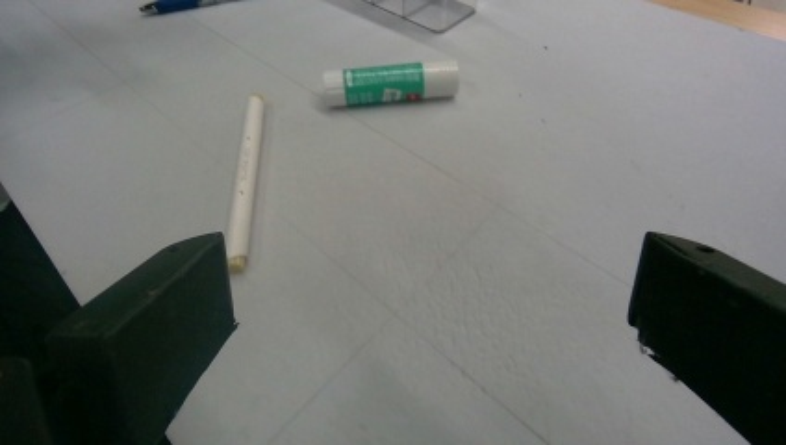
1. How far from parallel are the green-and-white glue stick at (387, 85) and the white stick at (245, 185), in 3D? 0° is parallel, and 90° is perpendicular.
89°
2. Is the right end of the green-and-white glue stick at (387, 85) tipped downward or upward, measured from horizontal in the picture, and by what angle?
5° upward
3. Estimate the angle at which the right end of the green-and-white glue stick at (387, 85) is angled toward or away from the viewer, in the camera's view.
3° away from the viewer
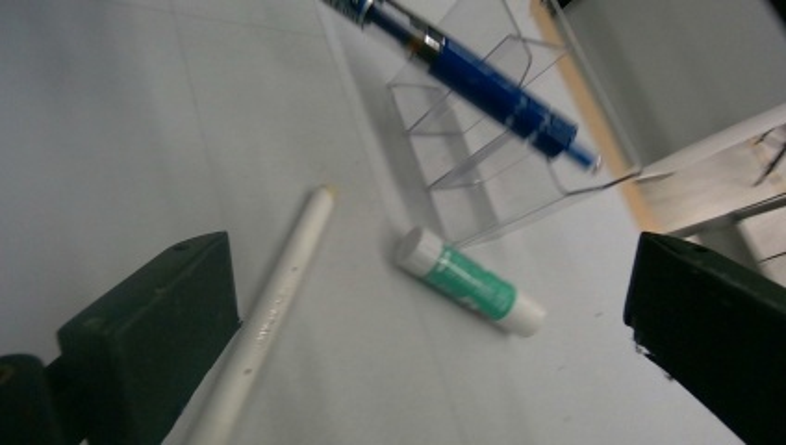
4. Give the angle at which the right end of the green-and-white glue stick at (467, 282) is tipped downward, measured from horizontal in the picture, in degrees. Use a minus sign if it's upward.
31
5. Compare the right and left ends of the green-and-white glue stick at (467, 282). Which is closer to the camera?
The left end
